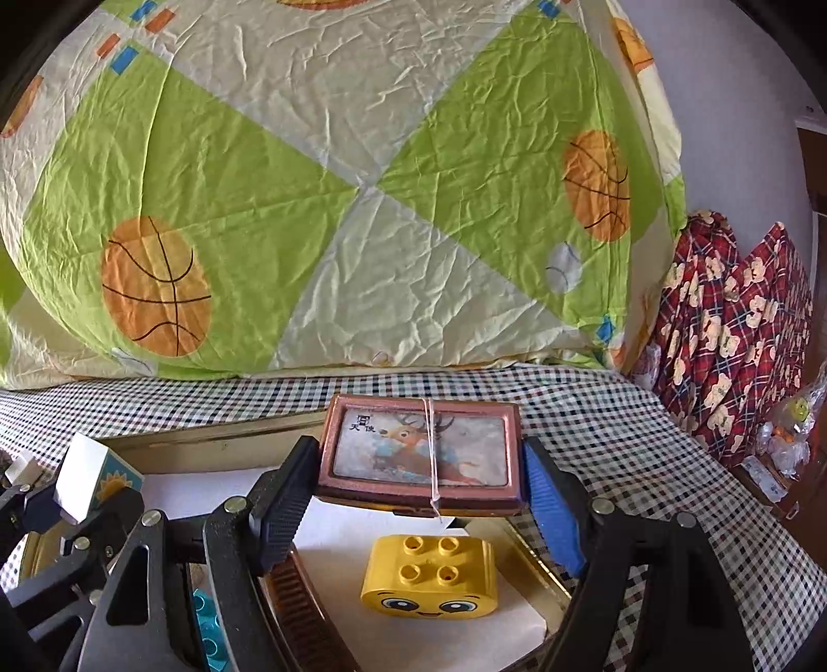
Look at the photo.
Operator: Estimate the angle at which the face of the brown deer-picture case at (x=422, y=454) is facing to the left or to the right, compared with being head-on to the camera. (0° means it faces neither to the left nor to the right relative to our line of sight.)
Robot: 0 degrees
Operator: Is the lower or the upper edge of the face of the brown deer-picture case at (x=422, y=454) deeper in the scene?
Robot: Upper
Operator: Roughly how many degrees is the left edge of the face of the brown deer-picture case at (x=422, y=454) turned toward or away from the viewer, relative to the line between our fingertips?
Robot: 1 degree away
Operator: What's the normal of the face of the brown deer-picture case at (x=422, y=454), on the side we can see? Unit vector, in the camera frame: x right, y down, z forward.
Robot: [-0.03, -0.69, -0.73]
